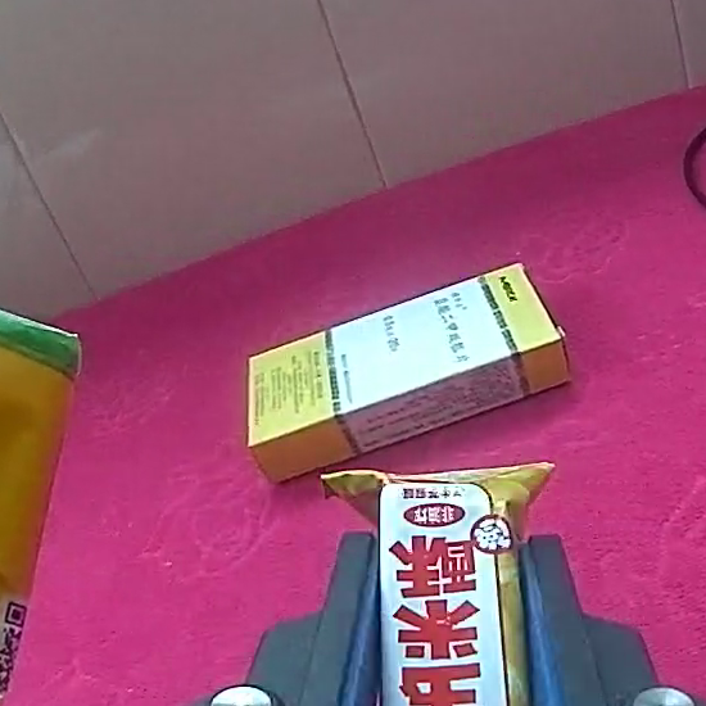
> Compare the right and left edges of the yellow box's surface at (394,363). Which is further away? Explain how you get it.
Normal (right, down, forward): [-0.34, -0.75, -0.57]
Result: Left
